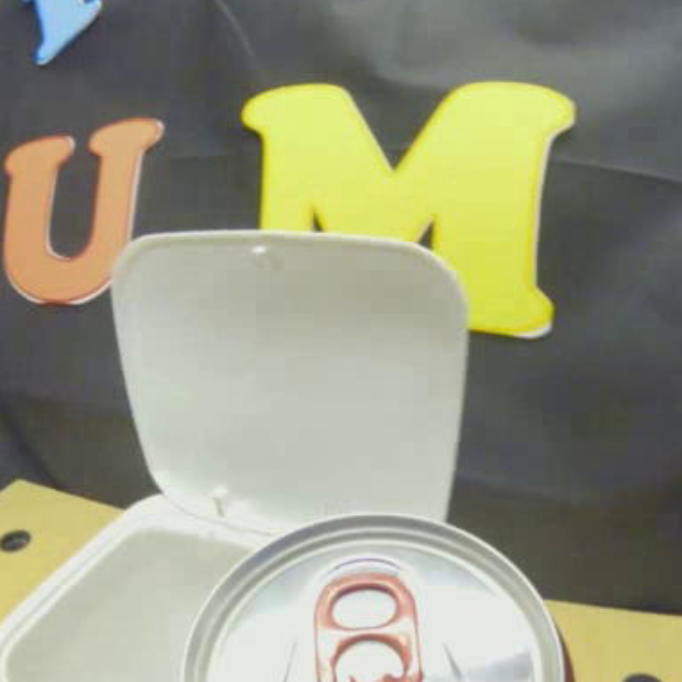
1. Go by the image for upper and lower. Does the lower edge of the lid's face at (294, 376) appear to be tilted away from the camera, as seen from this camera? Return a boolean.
true
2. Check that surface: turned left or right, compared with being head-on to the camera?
left
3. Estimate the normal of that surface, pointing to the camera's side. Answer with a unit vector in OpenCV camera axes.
(-0.32, 0.28, -0.90)
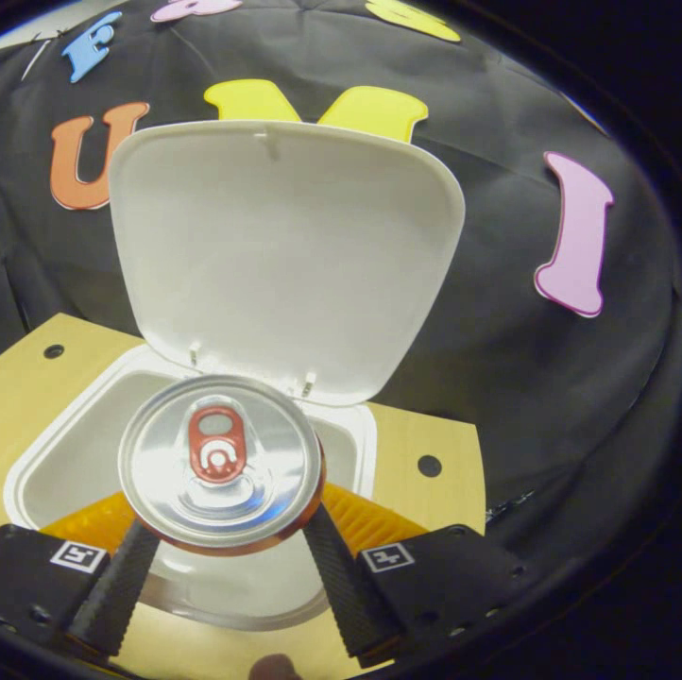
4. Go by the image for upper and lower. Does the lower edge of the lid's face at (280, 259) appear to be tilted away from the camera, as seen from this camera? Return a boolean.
true
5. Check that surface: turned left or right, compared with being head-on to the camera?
left
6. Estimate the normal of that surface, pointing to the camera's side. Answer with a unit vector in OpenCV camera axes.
(-0.09, 0.59, -0.81)
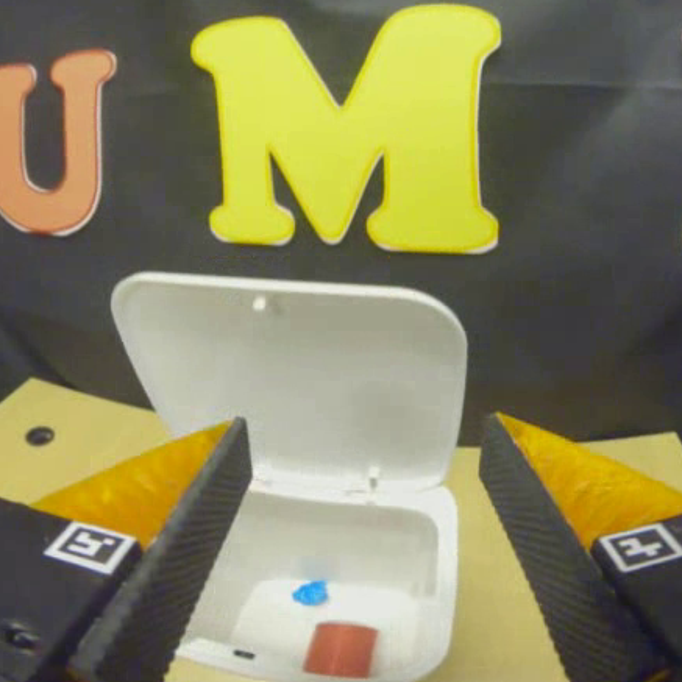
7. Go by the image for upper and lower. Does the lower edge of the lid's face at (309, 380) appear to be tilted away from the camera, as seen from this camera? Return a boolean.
true
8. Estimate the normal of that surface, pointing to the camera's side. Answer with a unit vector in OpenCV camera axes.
(-0.18, 0.61, -0.77)
